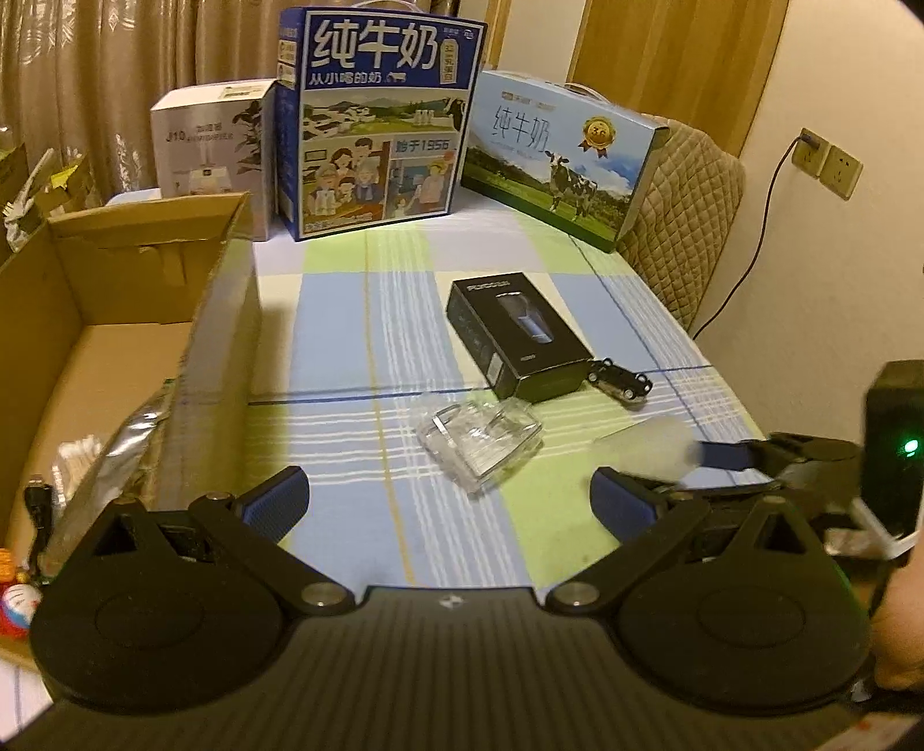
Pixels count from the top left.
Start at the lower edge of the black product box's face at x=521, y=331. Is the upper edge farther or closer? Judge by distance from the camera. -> farther
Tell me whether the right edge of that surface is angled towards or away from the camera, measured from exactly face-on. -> away from the camera
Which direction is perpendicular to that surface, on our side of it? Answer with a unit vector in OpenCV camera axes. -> (0.16, -0.67, -0.73)
